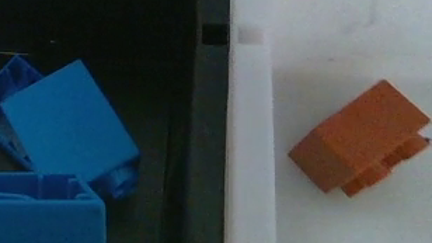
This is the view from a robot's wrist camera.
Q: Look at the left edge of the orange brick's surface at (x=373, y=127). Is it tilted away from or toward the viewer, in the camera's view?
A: toward
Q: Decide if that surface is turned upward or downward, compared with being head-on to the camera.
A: up
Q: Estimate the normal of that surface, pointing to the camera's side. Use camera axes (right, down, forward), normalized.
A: [0.20, -0.29, -0.94]
